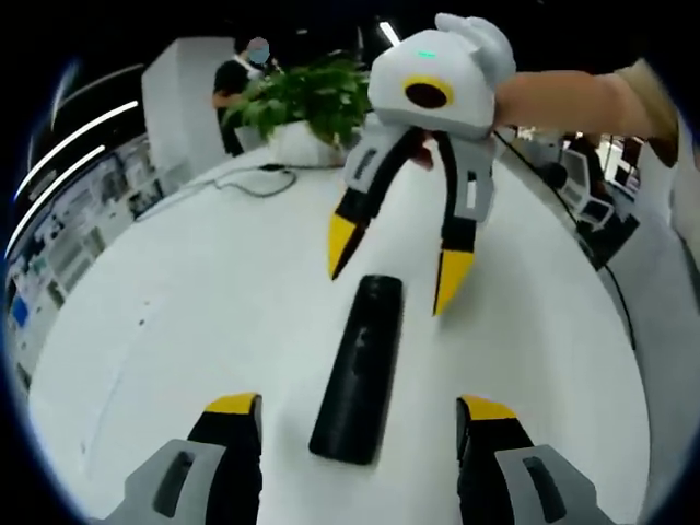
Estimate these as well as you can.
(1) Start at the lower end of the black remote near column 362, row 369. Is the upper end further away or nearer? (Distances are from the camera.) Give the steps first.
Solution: Ends: upper column 382, row 275; lower column 341, row 461
Axis, lower to upper (right, down, forward): (0.23, -0.63, 0.74)
Result: Further away
